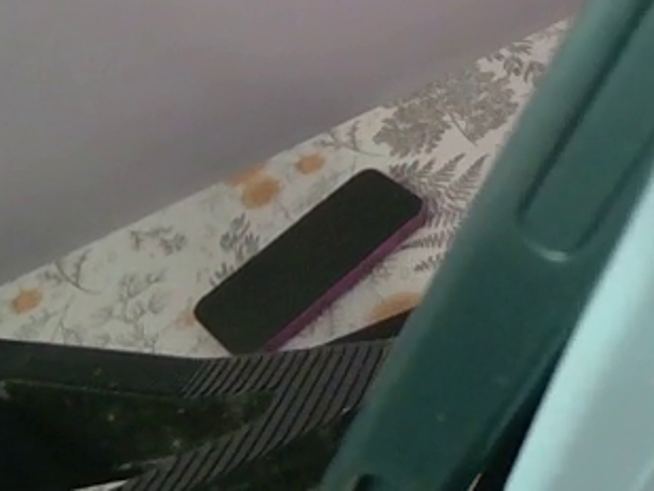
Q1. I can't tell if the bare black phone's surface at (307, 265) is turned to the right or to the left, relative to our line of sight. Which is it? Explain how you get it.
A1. Normal (right, down, forward): (-0.39, -0.63, -0.67)
Result: To the left.

